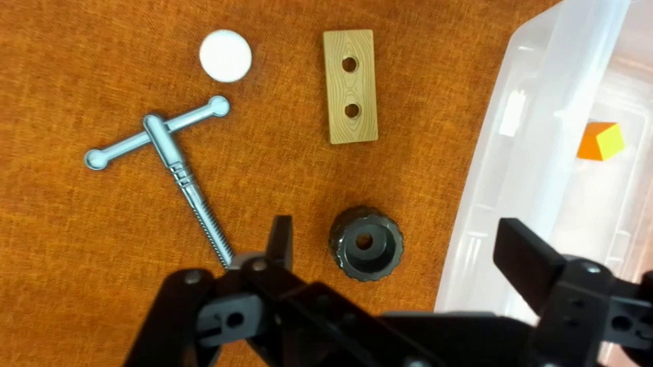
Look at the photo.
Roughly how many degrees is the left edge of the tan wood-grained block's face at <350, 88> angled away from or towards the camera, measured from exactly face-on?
Towards by 16 degrees
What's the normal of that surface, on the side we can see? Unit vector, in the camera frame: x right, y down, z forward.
(0.22, 0.16, -0.96)
